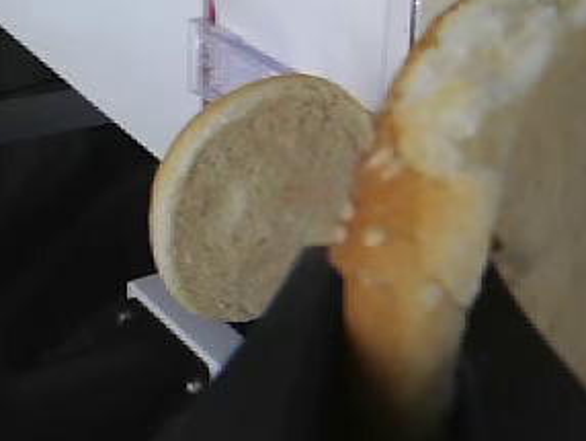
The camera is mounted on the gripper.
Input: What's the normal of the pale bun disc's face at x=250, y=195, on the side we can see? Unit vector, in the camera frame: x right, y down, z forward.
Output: x=0.51, y=0.39, z=-0.77
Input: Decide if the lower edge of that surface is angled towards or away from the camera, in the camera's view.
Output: Away.
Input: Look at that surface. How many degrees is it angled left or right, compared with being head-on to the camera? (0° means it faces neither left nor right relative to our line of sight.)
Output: 31 deg right.
